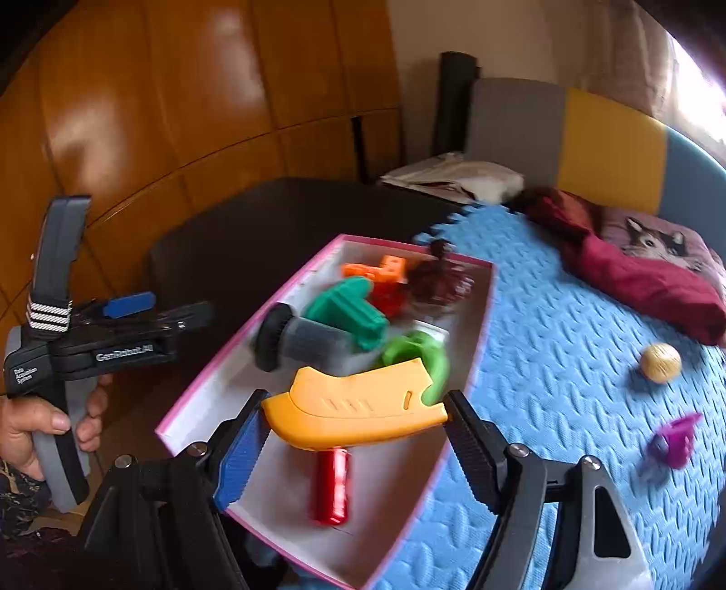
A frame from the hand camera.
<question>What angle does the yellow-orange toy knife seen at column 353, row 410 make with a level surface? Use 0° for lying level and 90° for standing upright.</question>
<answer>7°</answer>
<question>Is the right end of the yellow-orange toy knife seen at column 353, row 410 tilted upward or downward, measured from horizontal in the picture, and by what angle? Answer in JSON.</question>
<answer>{"direction": "up", "degrees": 10}</answer>
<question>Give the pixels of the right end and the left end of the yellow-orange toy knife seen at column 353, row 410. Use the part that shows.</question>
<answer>column 442, row 391 and column 263, row 422</answer>
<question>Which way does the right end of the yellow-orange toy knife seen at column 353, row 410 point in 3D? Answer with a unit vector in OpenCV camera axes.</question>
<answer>(0.97, -0.12, 0.19)</answer>
